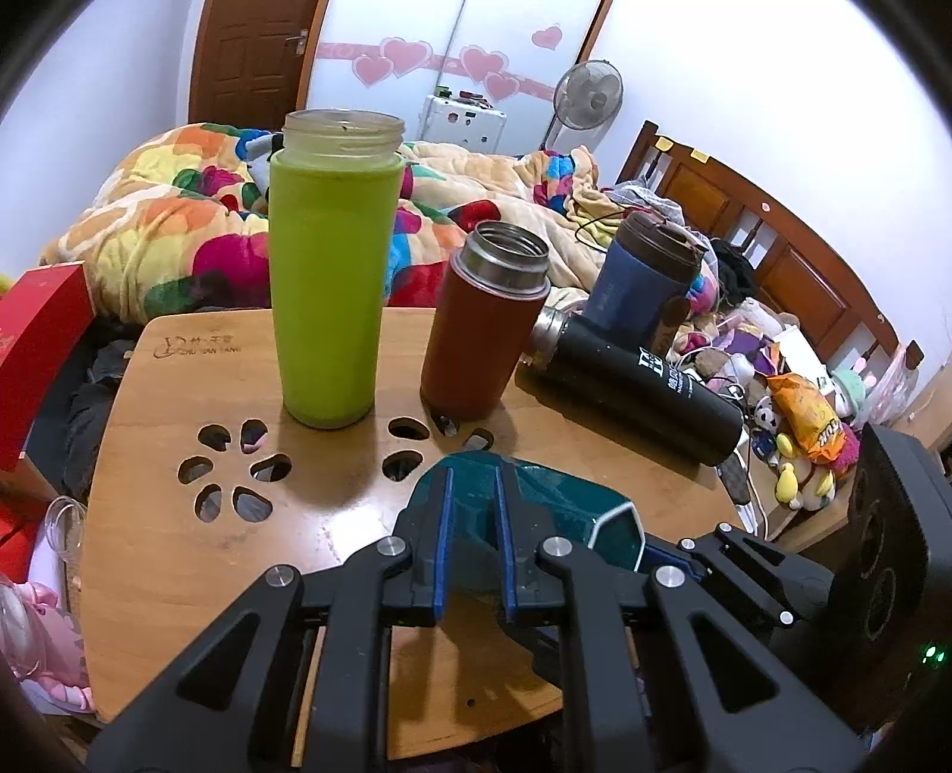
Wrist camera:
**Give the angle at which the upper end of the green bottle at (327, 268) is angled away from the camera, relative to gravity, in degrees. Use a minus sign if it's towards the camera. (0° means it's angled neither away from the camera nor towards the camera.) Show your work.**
Ends: upper (348, 109); lower (326, 429)
Axis, lower to upper (right, down, forward): (0.28, -0.68, -0.68)
Up: (0.27, -0.67, -0.69)
Result: 1

